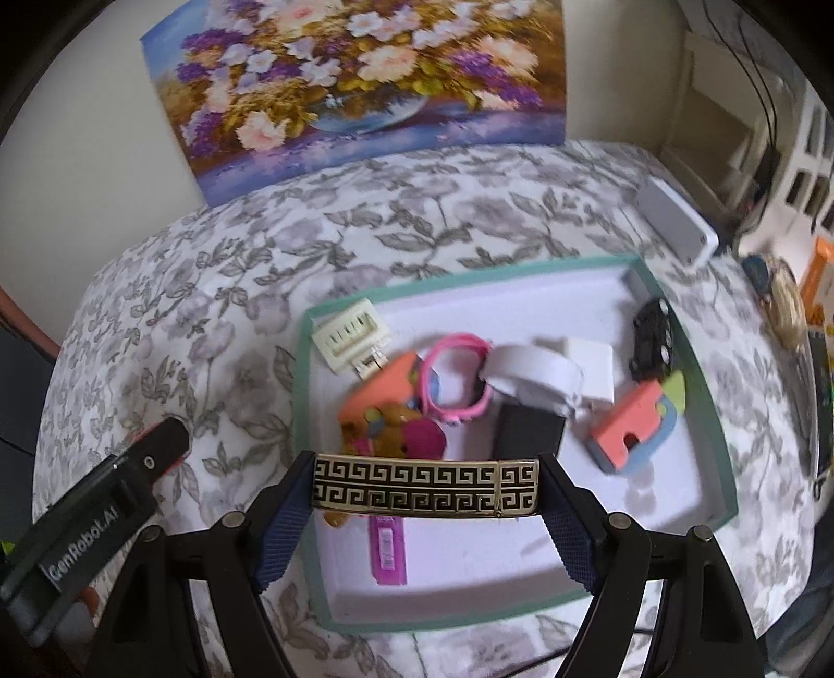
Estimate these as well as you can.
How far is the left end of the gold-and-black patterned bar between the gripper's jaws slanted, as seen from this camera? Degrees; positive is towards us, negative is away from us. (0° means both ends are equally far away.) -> -2
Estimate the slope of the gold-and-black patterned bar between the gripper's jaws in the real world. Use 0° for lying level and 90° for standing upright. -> 5 degrees
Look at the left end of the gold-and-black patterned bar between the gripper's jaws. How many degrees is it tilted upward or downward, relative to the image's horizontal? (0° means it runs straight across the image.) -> upward by 2 degrees
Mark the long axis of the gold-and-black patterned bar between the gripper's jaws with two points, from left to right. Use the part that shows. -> (313,481) and (538,488)
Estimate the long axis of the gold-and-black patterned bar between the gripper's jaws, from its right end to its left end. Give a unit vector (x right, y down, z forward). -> (-1.00, -0.01, 0.08)
